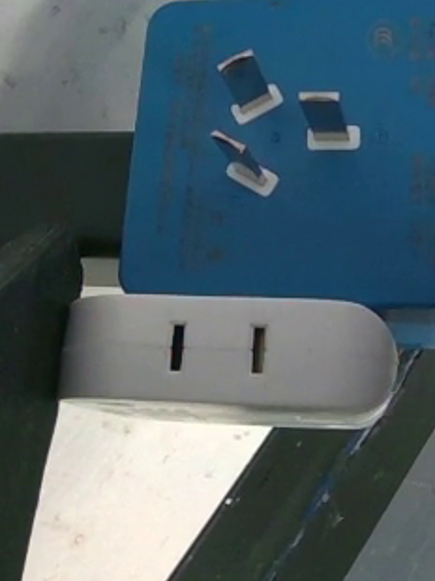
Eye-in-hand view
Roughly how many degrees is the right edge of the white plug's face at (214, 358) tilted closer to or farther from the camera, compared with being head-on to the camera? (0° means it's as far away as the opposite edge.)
closer by 10°
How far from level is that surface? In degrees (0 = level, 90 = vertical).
64°
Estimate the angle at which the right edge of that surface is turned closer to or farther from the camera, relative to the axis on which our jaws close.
closer by 4°
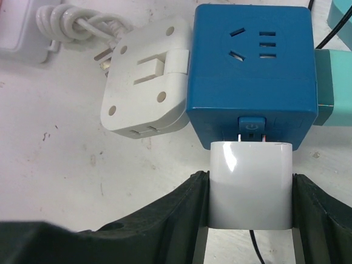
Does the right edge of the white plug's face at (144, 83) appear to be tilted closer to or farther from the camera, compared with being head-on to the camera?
closer
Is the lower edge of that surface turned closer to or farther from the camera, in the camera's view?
closer
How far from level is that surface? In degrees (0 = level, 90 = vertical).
18°
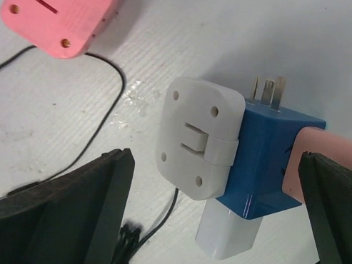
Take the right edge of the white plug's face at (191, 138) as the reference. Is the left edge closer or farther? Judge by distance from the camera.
farther
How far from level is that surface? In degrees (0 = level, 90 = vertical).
46°
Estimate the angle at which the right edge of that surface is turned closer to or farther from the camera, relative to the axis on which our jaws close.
closer by 44°
